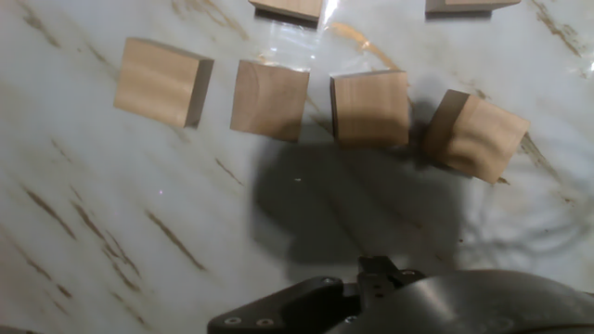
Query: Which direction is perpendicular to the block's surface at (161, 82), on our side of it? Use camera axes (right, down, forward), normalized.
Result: x=0.00, y=0.25, z=-0.97
